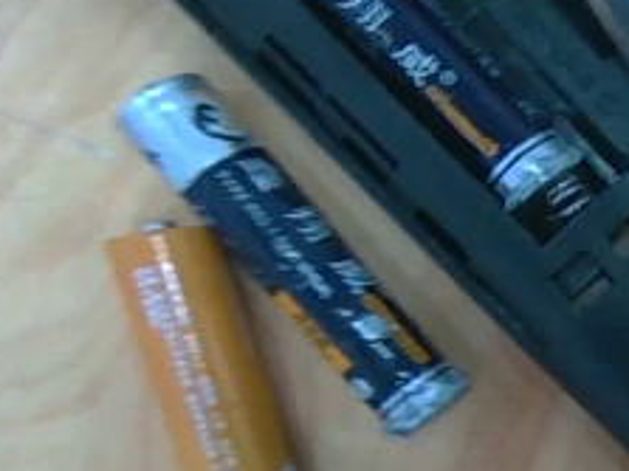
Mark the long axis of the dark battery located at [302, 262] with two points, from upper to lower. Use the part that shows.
[152, 84] and [433, 417]
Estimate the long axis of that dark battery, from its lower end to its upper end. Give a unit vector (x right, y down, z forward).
(-0.57, -0.79, 0.22)
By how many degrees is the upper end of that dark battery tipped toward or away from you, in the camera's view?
12 deg away
